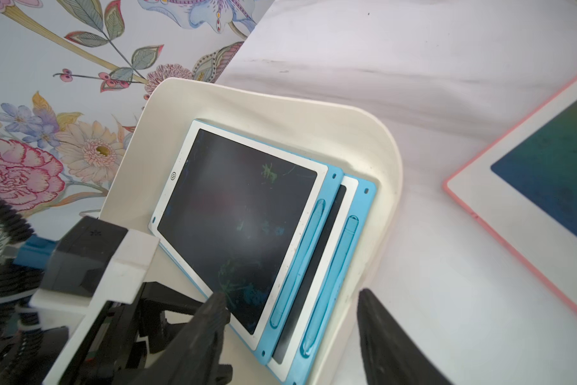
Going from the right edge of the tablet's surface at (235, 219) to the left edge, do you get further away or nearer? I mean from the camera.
further away

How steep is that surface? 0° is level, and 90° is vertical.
6 deg

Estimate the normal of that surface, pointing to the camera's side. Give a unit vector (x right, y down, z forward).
(-0.50, -0.12, -0.86)

